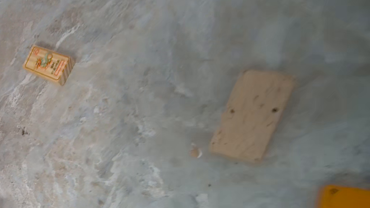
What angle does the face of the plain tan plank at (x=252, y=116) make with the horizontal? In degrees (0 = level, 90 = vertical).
1 deg
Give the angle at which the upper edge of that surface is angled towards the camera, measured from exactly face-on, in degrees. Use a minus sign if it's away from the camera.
-16
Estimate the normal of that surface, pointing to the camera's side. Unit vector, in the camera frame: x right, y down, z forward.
(-0.06, -0.32, -0.94)
